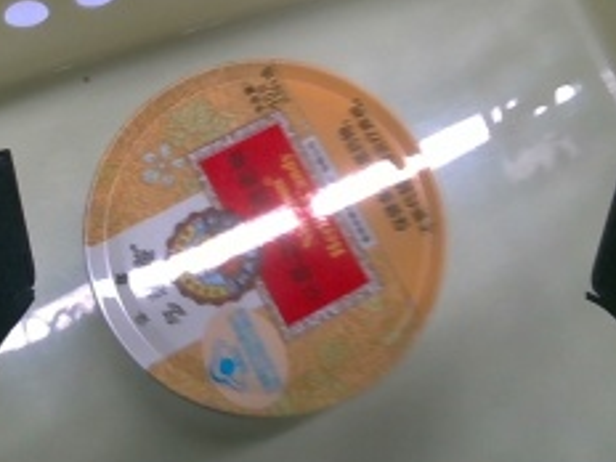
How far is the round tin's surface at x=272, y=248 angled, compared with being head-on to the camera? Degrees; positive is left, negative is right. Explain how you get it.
Normal (right, down, forward): (0.11, -0.18, -0.98)
Result: -3

